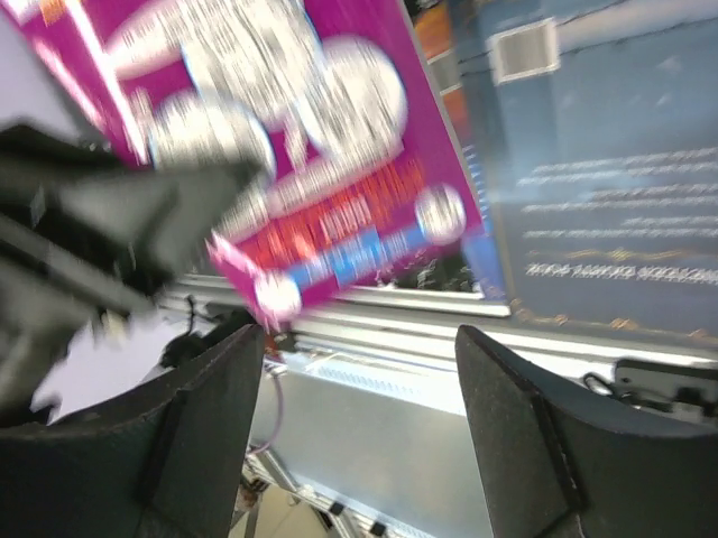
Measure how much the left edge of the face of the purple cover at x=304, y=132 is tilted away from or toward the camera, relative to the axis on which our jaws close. 1 degree toward the camera
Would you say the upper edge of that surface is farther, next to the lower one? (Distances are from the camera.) no
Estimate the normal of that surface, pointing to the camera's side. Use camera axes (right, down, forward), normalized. x=0.01, y=0.44, z=-0.90
